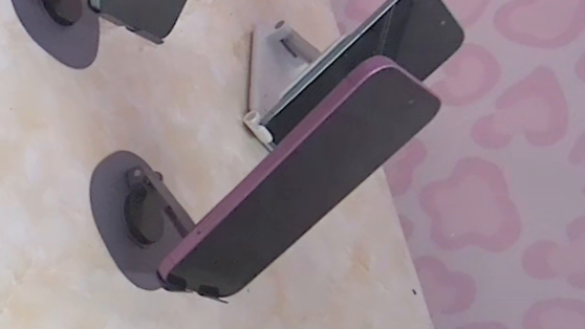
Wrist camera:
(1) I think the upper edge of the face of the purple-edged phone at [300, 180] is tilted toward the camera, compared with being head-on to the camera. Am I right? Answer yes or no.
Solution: yes
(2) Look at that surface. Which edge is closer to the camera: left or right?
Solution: left
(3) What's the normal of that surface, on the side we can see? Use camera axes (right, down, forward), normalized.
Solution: x=0.46, y=0.52, z=-0.72
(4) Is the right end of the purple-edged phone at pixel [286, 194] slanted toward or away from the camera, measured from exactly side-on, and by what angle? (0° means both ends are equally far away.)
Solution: toward by 5 deg
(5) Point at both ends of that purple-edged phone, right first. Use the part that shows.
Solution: [415, 78] and [175, 295]
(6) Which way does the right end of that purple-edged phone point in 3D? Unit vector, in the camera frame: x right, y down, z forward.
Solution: x=0.71, y=-0.70, z=-0.06
